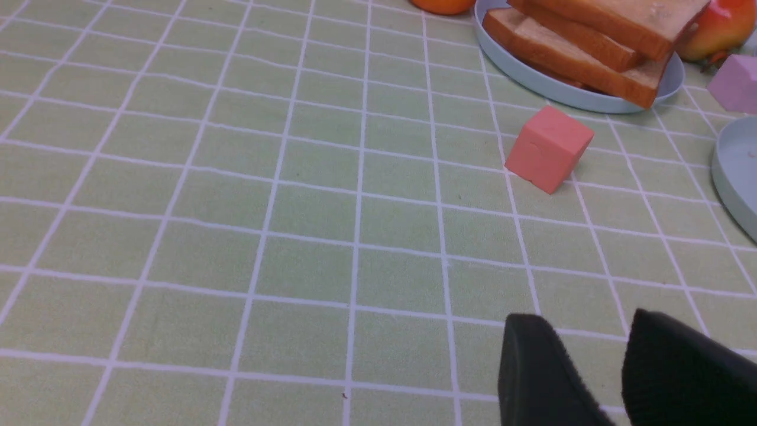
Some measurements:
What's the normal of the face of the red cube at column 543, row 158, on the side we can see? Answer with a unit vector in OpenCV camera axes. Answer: (-0.60, 0.46, -0.66)
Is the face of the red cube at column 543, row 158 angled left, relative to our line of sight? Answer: Yes.
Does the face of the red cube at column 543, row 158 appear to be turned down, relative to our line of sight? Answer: Yes.
